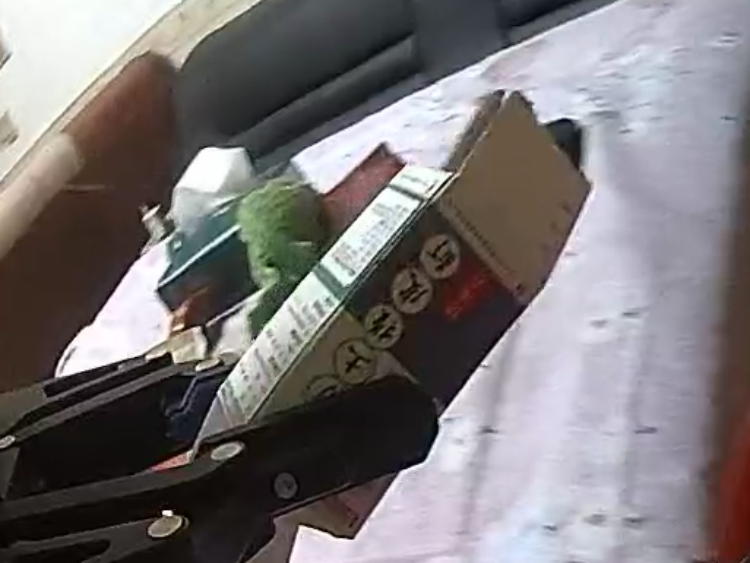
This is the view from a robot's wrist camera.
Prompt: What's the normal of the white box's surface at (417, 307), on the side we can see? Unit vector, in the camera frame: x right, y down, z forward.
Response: [0.40, 0.22, -0.89]

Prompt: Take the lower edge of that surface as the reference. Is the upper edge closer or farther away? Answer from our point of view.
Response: Closer

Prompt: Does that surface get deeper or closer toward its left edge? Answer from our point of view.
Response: Closer

